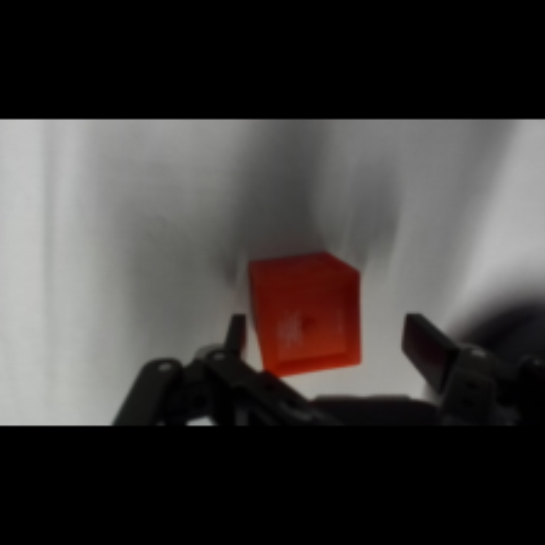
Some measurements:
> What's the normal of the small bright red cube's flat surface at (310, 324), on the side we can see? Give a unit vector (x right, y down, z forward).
(0.13, 0.24, -0.96)
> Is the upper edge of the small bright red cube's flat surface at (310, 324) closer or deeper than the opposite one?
closer
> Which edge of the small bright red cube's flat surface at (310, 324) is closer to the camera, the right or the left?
left
